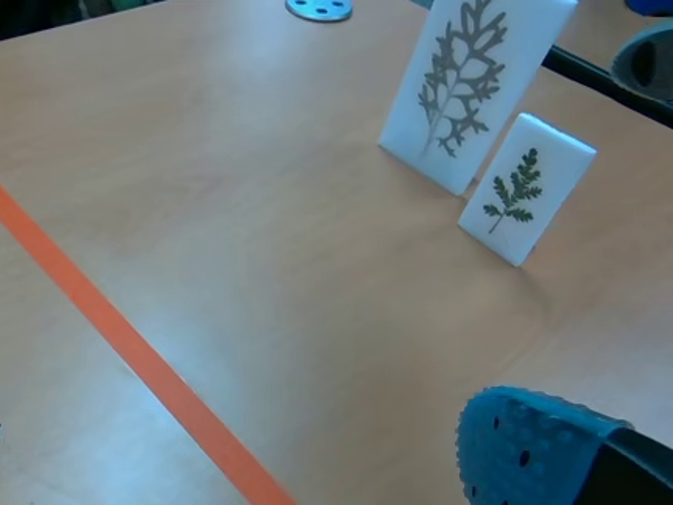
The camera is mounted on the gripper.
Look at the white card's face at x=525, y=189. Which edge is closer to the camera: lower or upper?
Upper
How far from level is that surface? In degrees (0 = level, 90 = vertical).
89°
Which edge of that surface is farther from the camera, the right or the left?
Left
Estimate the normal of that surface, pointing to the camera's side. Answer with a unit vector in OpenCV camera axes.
[-0.64, 0.36, -0.68]
